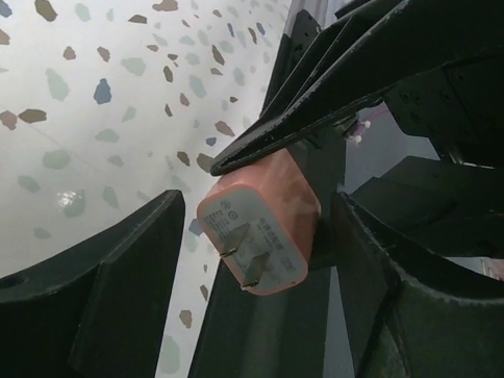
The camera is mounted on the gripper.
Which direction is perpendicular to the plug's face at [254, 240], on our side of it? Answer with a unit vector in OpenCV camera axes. [-0.26, 0.45, -0.86]
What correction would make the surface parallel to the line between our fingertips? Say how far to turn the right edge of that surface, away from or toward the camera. Turn it away from the camera by 12°
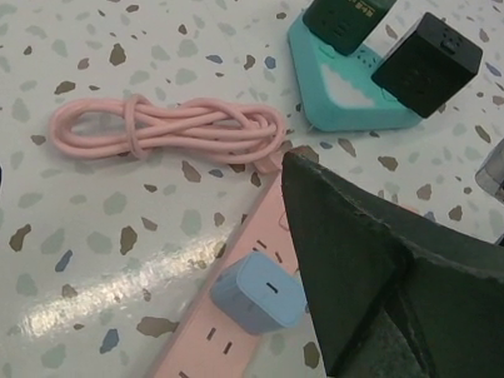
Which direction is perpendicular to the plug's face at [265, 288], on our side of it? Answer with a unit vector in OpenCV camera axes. [0.38, -0.35, -0.86]
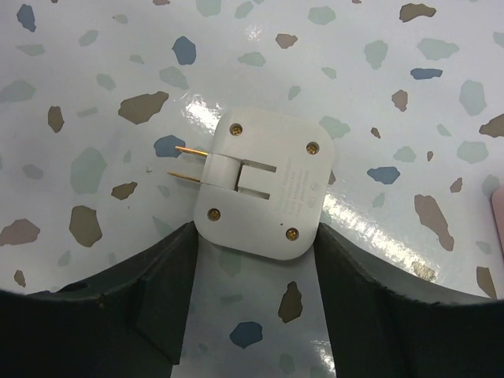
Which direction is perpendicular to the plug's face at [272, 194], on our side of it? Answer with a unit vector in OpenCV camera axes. [-0.06, -0.09, -0.99]
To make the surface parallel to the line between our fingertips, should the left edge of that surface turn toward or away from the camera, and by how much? Turn it toward the camera by 2°
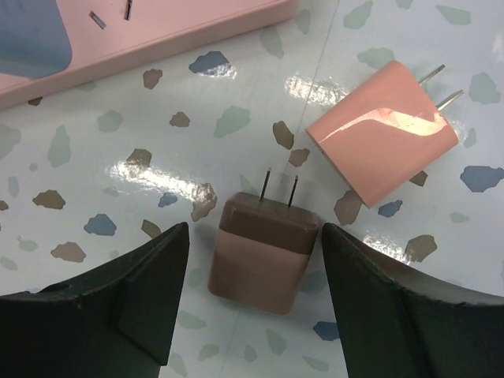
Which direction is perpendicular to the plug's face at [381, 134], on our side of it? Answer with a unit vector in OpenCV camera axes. [-0.20, 0.06, -0.98]
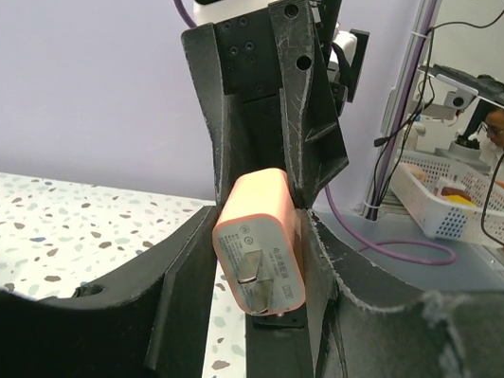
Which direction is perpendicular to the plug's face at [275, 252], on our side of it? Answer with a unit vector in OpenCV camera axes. [-0.10, 0.34, -0.93]
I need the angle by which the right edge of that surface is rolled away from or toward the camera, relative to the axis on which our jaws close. Toward by 3°
